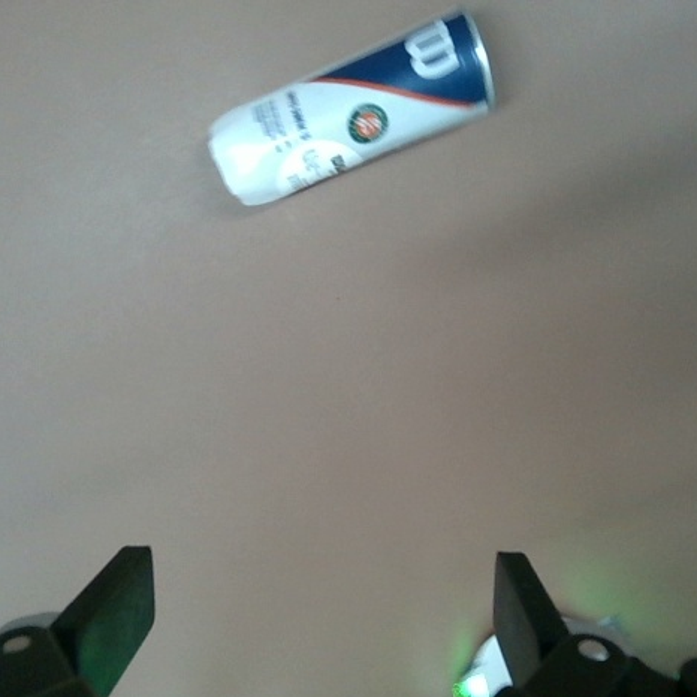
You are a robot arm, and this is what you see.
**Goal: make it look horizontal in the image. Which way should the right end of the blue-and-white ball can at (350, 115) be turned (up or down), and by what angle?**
turn it 24° down

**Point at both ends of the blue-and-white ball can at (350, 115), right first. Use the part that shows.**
(486, 54) and (222, 174)

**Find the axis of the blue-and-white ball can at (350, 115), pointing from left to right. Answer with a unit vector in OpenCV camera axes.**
(0.92, -0.36, -0.16)

